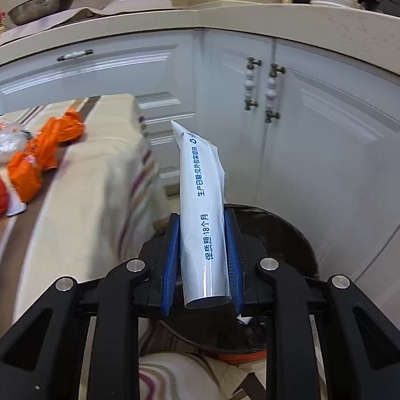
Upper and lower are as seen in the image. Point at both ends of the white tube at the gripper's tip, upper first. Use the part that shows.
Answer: (197, 120) and (205, 307)
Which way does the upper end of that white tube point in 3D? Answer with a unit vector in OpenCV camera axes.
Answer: x=-0.03, y=-0.83, z=0.56
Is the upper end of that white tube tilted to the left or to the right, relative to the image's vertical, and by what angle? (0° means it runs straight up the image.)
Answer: 2 deg left
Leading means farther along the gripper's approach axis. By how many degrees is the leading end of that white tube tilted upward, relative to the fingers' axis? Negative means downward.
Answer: 32
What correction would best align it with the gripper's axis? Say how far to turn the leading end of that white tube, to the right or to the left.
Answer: turn it 2 deg right
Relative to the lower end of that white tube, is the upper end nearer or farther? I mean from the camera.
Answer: farther
